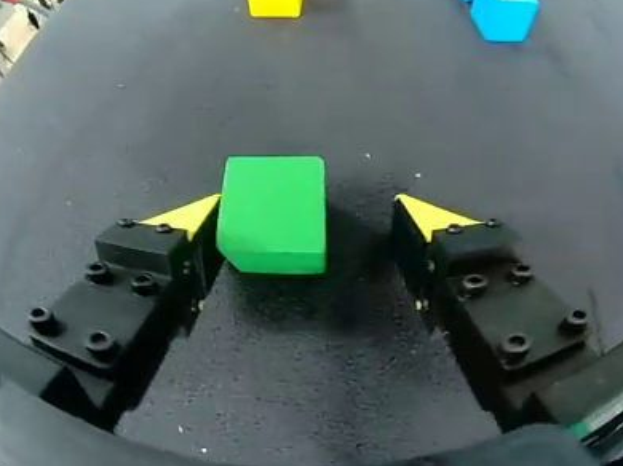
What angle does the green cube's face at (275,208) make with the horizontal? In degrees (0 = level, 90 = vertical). 1 deg
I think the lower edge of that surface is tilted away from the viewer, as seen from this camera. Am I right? no
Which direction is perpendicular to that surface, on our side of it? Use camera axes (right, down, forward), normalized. (-0.04, -0.32, -0.95)
